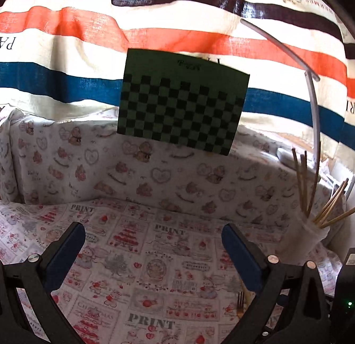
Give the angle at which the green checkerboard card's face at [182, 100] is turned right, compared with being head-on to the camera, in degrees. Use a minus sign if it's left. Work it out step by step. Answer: Normal (right, down, forward): x=0.00, y=0.48, z=-0.88
Result: 2
